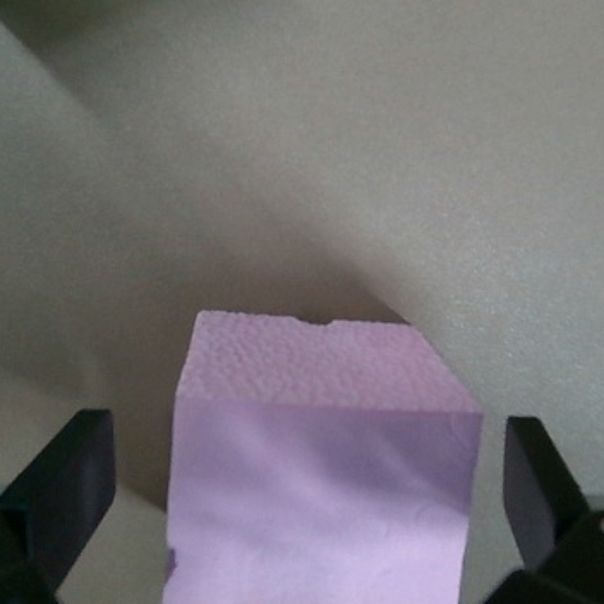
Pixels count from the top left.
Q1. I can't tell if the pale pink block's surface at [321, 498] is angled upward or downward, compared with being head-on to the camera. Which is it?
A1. down

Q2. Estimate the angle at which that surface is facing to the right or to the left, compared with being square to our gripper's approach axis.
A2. right by 9°

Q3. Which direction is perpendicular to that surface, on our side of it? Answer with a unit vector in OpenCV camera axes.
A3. [0.07, 0.22, -0.97]

